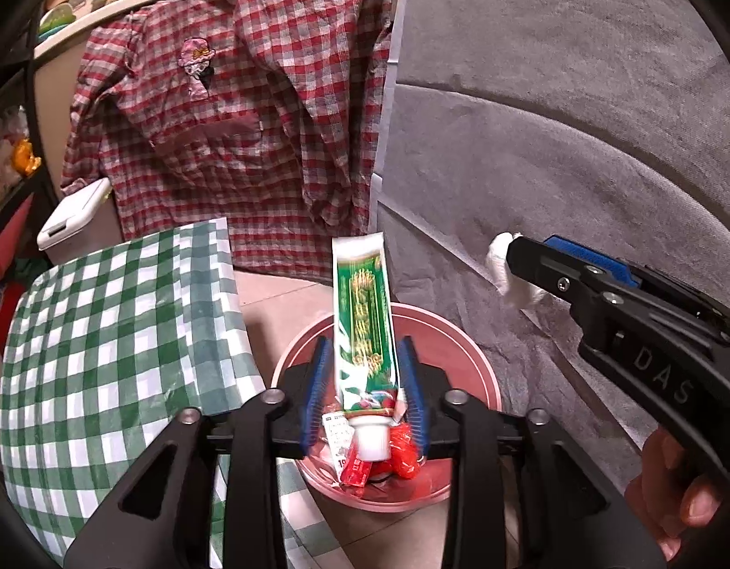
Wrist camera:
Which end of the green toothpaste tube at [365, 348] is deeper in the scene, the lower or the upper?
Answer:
the upper end
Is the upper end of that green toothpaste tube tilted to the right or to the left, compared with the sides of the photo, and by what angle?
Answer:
to the left by 4 degrees
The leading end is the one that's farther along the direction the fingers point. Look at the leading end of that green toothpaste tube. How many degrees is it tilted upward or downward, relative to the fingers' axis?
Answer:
upward by 43 degrees
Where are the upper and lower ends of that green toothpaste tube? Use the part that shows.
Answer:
[358, 234] and [372, 461]
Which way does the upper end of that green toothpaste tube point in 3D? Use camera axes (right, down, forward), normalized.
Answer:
[-0.06, -0.87, 0.49]
